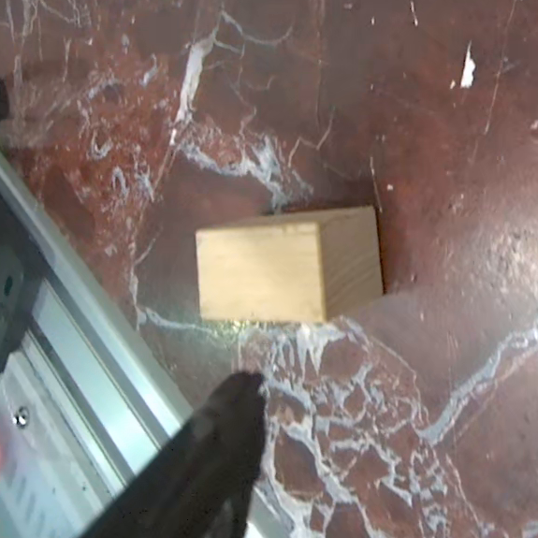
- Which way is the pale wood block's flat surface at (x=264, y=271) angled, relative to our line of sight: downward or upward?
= Down
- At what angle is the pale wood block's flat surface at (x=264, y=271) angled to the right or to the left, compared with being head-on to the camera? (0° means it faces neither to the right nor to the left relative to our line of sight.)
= Left by 49°
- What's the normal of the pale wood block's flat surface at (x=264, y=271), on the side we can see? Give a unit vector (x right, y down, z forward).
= [-0.74, 0.20, -0.65]
